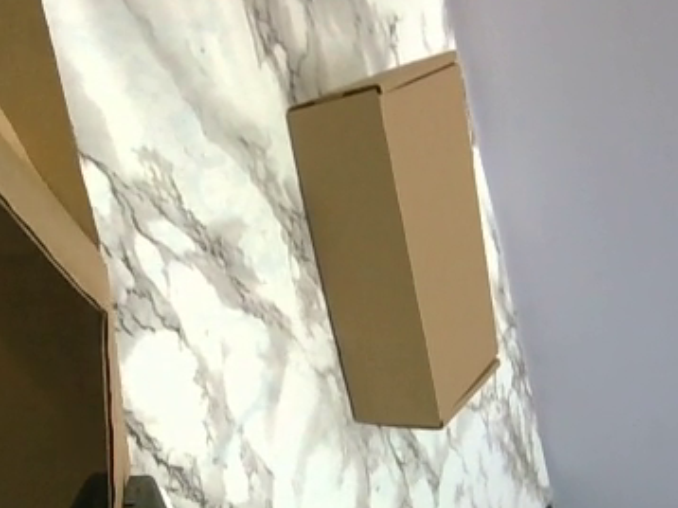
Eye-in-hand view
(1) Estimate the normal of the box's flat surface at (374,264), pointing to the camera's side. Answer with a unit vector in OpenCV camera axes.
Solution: x=-0.44, y=0.32, z=-0.84
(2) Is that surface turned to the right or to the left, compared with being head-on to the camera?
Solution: to the left
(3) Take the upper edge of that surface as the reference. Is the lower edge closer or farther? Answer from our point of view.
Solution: farther
